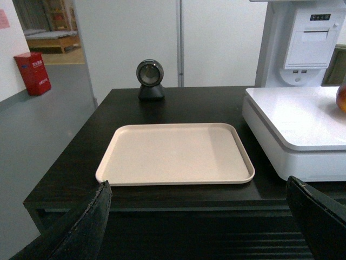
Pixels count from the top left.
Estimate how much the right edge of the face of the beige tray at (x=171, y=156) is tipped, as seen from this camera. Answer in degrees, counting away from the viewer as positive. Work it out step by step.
Normal (right, down, forward): [-0.05, -0.87, -0.49]
Result: -5
